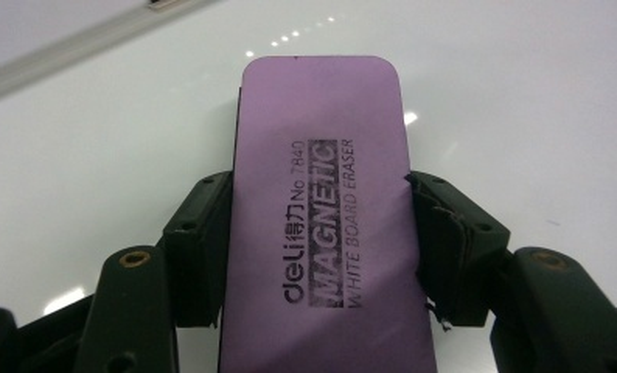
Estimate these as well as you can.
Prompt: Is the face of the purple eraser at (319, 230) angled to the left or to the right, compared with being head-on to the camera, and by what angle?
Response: 4° right

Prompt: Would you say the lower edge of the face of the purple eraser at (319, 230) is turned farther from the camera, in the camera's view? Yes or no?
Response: no

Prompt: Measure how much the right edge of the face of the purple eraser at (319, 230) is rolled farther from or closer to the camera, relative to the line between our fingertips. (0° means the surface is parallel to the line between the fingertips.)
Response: 2° closer

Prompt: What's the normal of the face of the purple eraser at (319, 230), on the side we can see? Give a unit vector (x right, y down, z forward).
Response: [0.03, -0.36, -0.93]

